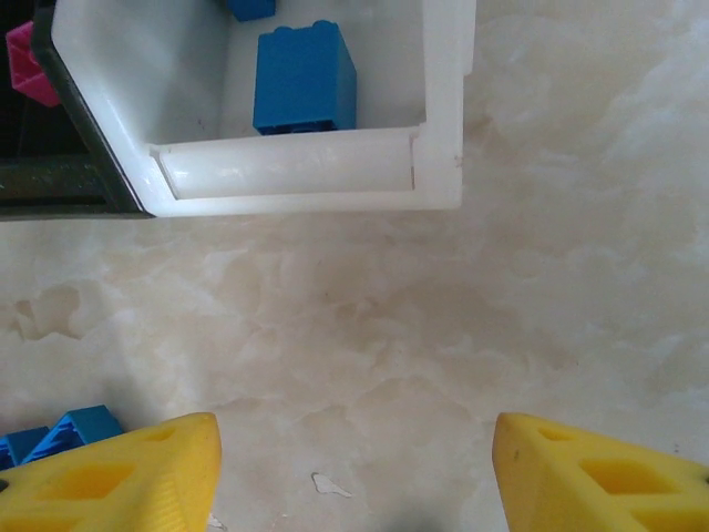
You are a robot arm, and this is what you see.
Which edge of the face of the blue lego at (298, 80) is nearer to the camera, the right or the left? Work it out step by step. Normal (right, down, forward): x=-0.25, y=-0.13, z=-0.96
Result: Right
